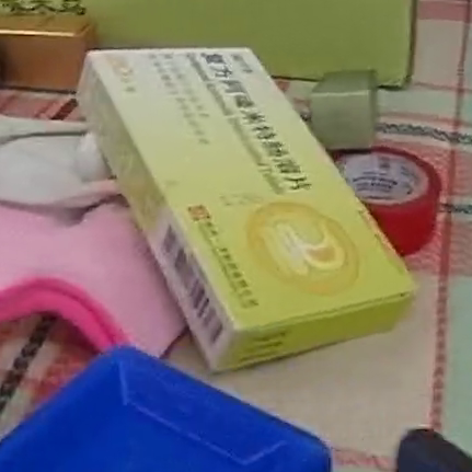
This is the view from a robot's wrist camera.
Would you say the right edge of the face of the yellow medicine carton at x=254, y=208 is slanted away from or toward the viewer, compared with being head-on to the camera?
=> away
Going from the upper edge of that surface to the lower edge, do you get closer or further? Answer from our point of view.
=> closer
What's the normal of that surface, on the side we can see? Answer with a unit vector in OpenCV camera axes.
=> [0.30, -0.64, -0.70]
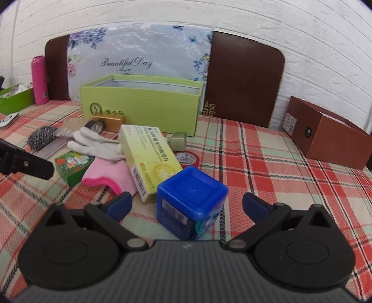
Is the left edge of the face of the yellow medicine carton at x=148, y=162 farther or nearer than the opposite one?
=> nearer
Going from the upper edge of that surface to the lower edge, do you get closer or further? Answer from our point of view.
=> closer
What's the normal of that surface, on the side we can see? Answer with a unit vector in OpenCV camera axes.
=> [0.41, -0.68, -0.61]
